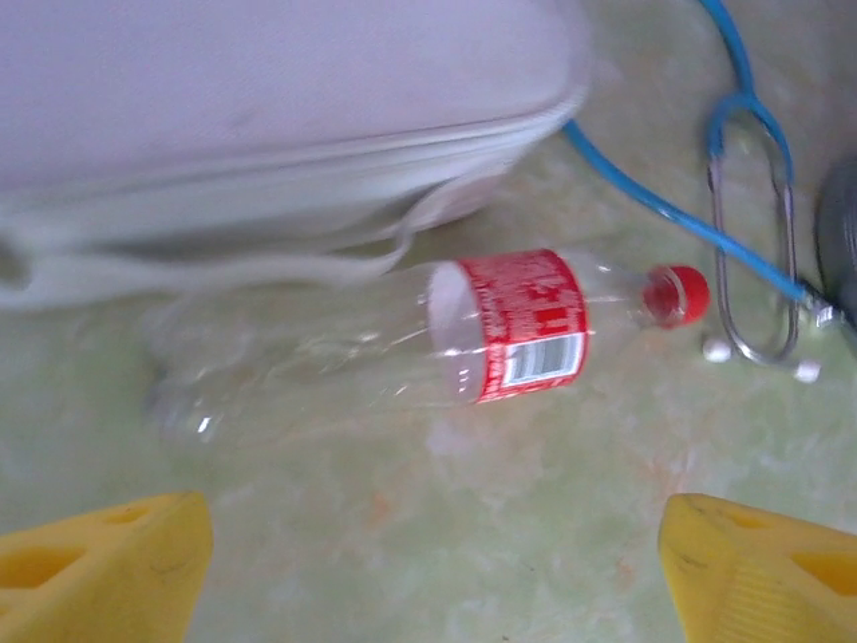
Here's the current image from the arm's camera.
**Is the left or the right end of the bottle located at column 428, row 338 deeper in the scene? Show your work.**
Ends: left column 146, row 387; right column 708, row 289
Axis, right to left (right, down, forward): (-0.97, 0.16, -0.20)
Result: right

